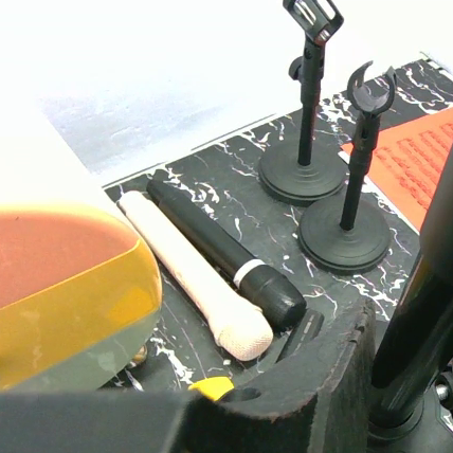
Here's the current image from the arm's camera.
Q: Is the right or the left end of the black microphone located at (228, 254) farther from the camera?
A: Left.
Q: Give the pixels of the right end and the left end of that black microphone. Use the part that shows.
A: (299, 320) and (149, 181)
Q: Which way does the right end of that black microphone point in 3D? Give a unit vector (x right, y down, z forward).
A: x=0.58, y=0.56, z=-0.59
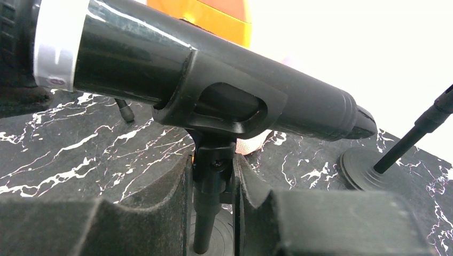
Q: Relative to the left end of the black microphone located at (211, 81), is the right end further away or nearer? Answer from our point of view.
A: Further away.
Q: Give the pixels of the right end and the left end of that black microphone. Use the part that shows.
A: (377, 130) and (9, 22)
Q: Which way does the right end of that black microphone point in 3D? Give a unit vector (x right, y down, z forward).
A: x=0.85, y=0.16, z=0.51
